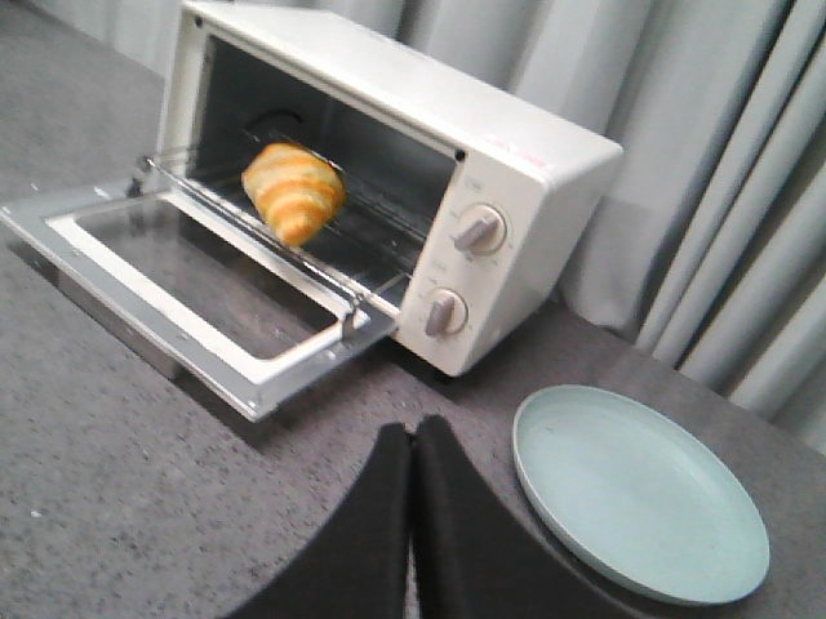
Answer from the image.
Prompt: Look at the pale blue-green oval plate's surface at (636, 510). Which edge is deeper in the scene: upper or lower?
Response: upper

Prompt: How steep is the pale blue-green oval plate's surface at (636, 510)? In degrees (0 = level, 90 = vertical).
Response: 1°

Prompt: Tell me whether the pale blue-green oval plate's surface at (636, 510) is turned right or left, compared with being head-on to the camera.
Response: right

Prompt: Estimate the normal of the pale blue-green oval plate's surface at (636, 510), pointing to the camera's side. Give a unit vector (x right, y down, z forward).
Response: x=0.29, y=-0.80, z=-0.52

